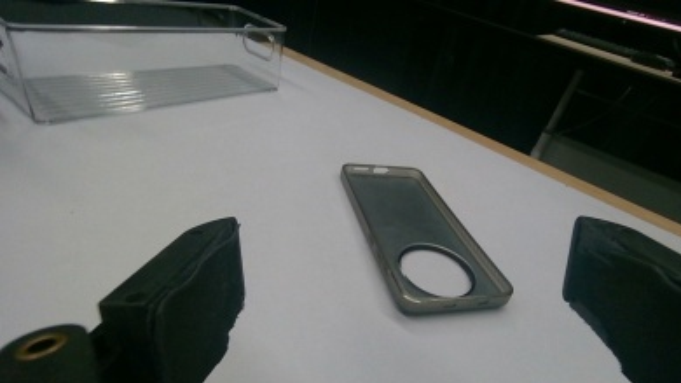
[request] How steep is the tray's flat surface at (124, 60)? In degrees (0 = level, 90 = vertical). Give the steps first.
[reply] Normal (right, down, forward): [0.71, 0.65, -0.27]
Up: [0.18, -0.83, -0.53]
Result: 74°.
